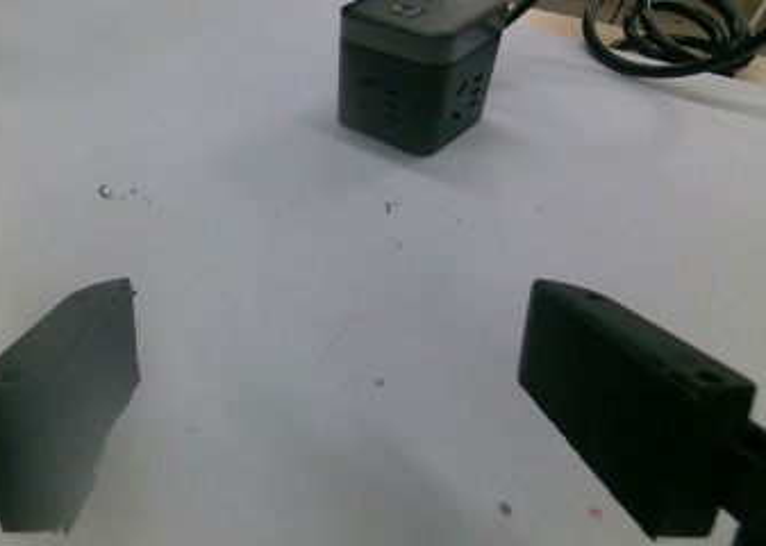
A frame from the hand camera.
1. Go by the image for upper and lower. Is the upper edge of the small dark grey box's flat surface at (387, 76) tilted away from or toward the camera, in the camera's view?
toward
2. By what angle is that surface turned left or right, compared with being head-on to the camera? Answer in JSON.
{"direction": "left", "degrees": 36}
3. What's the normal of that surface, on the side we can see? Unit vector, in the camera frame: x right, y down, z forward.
[-0.58, 0.54, -0.61]
